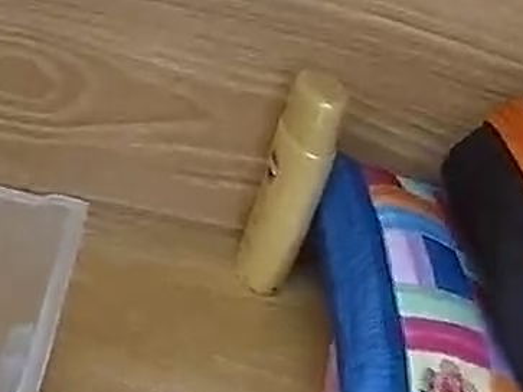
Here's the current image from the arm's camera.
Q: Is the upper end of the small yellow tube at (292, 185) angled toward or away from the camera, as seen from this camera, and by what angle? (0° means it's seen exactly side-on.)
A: 27° toward the camera
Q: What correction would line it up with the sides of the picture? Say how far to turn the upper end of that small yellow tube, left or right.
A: Turn it 19° left
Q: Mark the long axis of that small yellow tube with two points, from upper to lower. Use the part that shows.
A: (327, 76) and (253, 292)
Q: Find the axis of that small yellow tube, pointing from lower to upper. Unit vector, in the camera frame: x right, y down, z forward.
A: (0.29, -0.84, -0.46)
